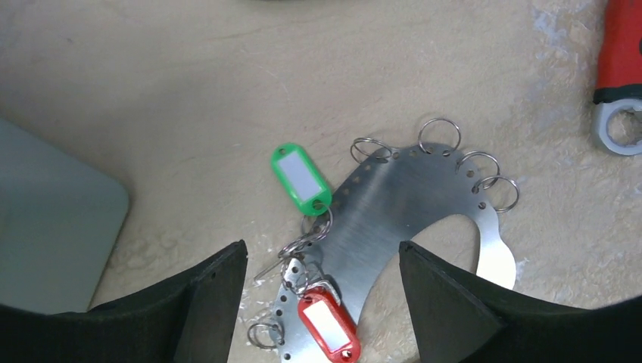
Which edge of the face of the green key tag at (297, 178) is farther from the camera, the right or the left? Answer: Left.
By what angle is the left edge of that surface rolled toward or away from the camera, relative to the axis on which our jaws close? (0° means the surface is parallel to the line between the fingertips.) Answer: 7° away.
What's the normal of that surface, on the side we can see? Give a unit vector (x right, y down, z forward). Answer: x=-0.14, y=-0.08, z=-0.99
